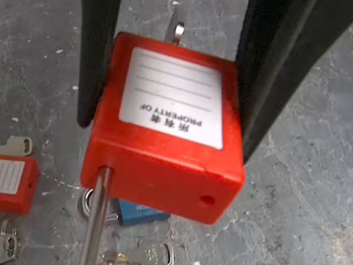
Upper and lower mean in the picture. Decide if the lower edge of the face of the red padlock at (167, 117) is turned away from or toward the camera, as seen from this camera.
Toward.
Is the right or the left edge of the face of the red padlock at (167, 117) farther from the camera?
Right.
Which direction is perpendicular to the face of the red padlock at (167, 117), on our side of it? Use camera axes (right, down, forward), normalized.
[0.30, -0.56, -0.77]
